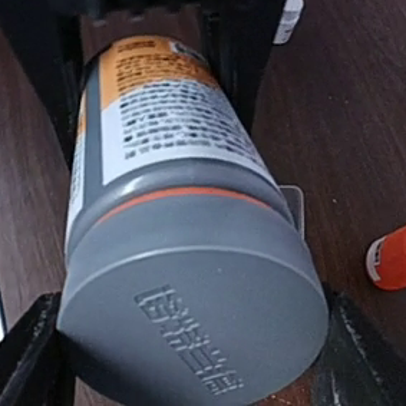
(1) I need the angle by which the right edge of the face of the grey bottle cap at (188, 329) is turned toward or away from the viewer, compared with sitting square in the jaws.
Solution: away by 4°
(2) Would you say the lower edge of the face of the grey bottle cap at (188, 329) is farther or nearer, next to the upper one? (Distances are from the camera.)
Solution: farther
